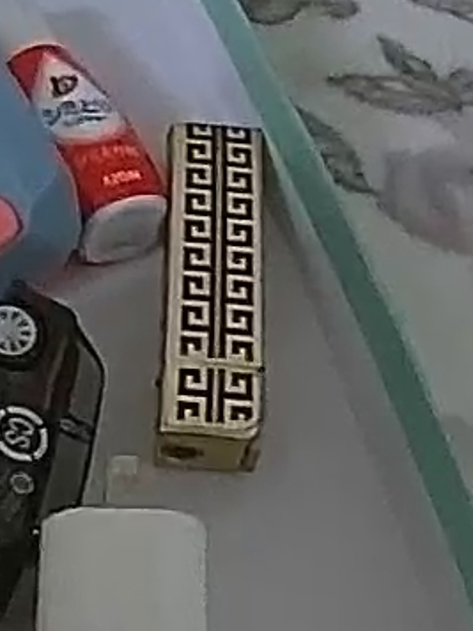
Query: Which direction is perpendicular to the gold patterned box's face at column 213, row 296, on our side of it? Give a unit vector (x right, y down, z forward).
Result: (0.13, -0.53, -0.84)
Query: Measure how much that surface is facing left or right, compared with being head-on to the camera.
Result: Right by 8°.
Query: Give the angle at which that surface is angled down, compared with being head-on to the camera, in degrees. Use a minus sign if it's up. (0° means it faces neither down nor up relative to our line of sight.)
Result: -33
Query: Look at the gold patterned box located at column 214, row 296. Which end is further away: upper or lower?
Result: The upper end.
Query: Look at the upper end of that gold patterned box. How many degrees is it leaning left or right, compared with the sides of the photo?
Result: Right by 1°.
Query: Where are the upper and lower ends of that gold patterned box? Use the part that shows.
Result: column 216, row 122 and column 208, row 472
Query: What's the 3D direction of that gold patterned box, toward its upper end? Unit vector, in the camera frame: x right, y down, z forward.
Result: (0.02, -0.84, 0.54)
